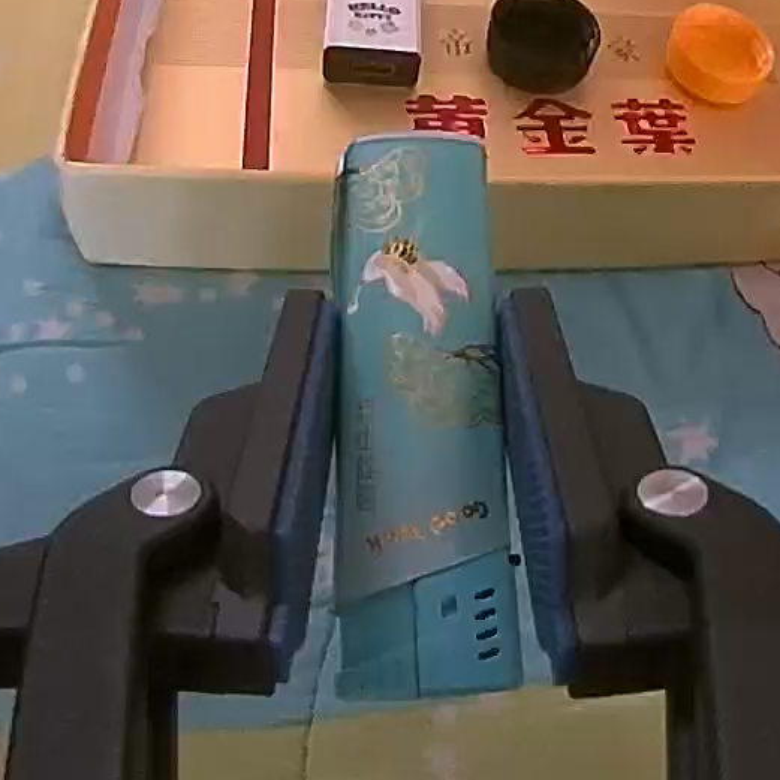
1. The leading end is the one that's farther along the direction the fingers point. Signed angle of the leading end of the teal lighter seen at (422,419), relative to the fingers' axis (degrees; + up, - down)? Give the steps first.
Ends: upper (415,132); lower (430,702)
Axis, lower to upper (right, down, forward): x=-0.01, y=-0.94, z=0.33
Fingers: x=0.02, y=-0.57, z=0.82
Result: 36
